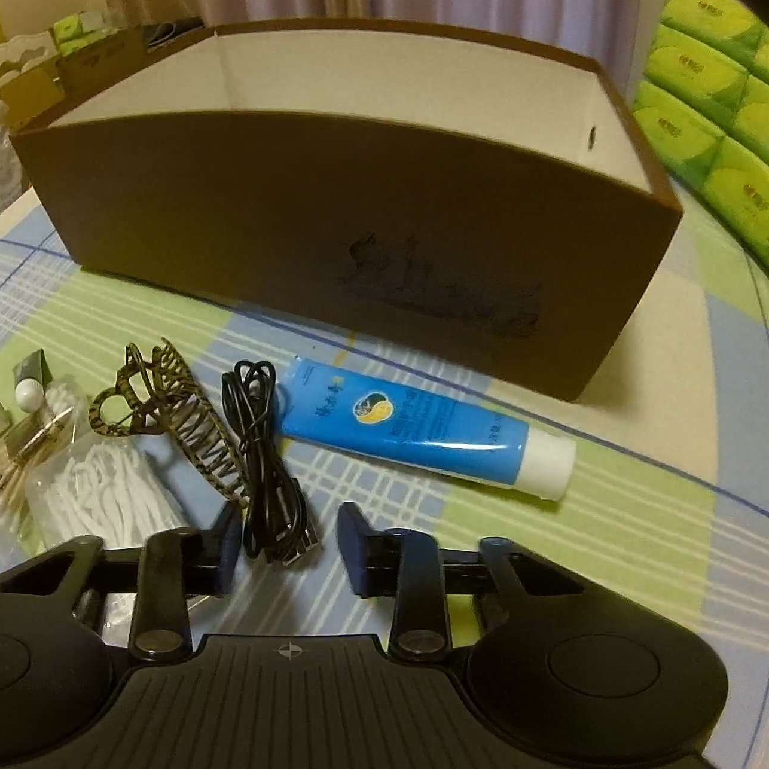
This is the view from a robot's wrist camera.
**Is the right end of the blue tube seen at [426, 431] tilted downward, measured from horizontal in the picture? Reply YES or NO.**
YES

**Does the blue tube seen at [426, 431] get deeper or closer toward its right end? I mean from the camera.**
closer

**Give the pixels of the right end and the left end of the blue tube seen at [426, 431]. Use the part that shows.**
[571, 471] and [279, 392]

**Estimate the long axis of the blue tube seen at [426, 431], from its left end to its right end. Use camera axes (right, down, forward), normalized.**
(0.92, 0.21, -0.34)

